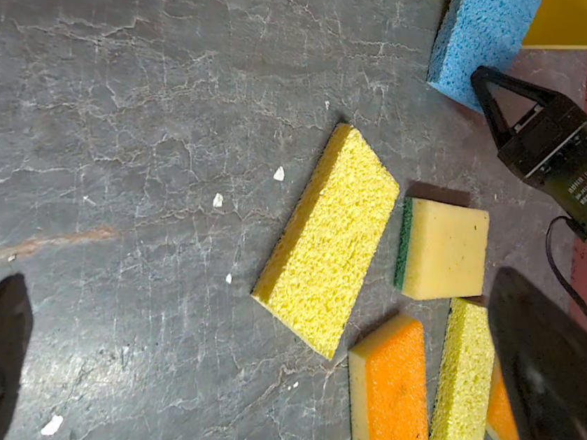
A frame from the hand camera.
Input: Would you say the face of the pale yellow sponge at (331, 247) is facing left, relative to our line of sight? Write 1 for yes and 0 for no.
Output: 0
